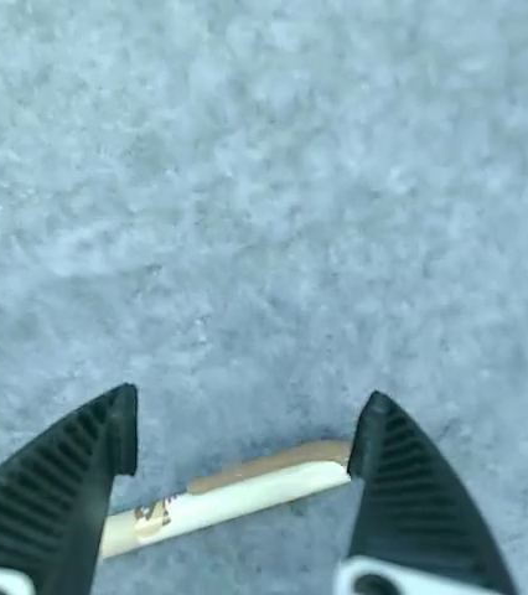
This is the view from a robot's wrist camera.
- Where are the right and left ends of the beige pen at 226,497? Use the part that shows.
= 352,451 and 98,543
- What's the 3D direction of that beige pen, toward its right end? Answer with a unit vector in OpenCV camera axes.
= [0.91, -0.40, -0.05]
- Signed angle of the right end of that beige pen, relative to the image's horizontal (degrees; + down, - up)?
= -20
